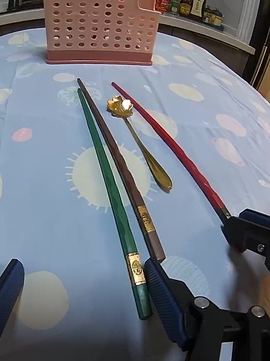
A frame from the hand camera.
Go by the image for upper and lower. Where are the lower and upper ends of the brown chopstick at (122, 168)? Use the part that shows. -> (160, 262) and (78, 78)
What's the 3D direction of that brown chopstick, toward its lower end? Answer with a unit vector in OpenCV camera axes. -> [0.35, 0.77, -0.54]
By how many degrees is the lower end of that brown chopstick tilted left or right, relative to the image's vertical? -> 24 degrees right
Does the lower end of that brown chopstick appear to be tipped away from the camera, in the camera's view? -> nope
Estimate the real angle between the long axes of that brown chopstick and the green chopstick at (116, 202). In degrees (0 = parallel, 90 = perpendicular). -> 3 degrees
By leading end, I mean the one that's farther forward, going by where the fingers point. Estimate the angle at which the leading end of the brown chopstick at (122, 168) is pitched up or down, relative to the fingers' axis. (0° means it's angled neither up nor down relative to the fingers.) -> 42 degrees up
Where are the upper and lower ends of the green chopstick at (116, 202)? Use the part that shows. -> (78, 88) and (146, 318)
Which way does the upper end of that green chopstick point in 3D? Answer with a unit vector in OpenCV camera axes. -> [-0.30, -0.78, 0.55]
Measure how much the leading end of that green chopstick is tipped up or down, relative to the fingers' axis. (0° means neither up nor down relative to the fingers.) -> 43 degrees up
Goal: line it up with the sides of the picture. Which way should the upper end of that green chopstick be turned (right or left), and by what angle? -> turn it 17 degrees right
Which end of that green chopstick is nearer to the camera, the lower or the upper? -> the lower end
